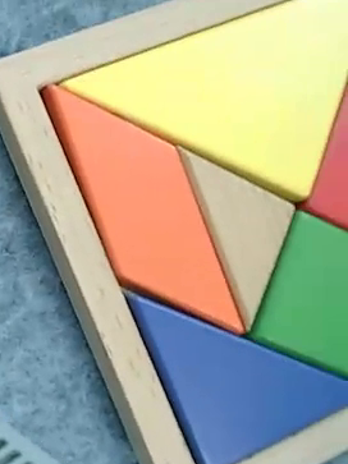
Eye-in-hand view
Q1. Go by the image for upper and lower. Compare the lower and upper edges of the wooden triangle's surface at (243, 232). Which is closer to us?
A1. The lower edge.

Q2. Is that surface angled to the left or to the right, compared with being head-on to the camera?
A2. To the right.

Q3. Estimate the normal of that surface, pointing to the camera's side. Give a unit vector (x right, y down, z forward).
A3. [0.49, -0.17, -0.86]

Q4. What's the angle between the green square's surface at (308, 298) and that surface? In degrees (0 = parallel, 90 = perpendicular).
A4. 1°.

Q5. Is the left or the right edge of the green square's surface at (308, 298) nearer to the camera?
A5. The left edge.

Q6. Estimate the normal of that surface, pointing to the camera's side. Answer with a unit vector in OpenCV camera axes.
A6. [0.48, -0.15, -0.86]

